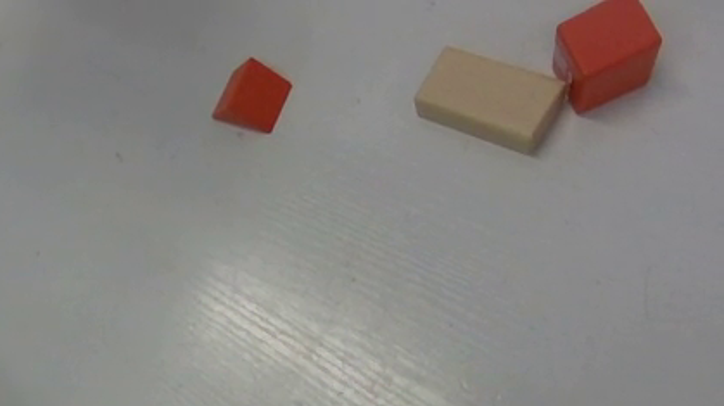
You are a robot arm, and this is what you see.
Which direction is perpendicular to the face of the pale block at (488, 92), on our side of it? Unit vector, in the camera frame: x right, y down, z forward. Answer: x=-0.25, y=-0.39, z=-0.89
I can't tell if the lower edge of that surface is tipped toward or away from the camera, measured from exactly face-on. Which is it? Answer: Toward the camera
